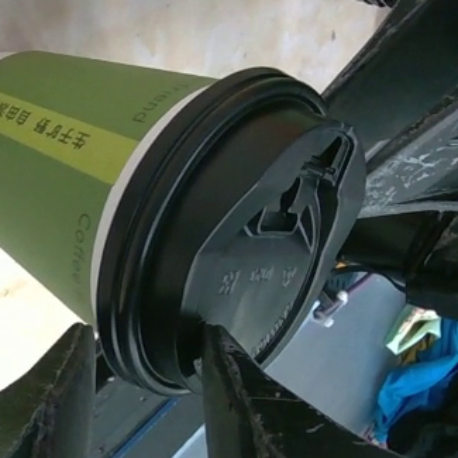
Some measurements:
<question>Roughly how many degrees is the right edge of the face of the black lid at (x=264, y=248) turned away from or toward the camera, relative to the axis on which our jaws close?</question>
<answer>Away by 42 deg</answer>
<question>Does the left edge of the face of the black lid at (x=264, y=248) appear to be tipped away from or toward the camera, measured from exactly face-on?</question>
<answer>Toward</answer>
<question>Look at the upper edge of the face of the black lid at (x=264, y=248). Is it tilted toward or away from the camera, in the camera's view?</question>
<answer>Toward</answer>
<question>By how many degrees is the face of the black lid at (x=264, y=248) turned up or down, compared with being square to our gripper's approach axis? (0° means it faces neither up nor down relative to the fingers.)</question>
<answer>Up by 14 deg</answer>
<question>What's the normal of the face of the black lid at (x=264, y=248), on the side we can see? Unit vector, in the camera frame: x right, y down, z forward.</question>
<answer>(0.75, 0.41, -0.52)</answer>
